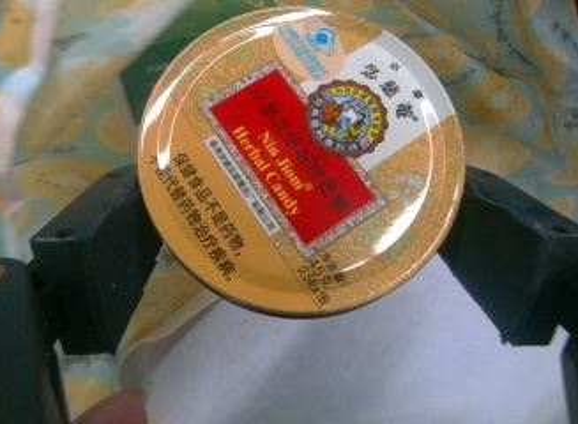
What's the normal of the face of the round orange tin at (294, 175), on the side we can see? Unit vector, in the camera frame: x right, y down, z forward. [0.07, -0.21, -0.97]
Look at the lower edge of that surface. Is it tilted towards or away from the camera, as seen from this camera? towards
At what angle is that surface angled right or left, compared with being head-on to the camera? 5° right
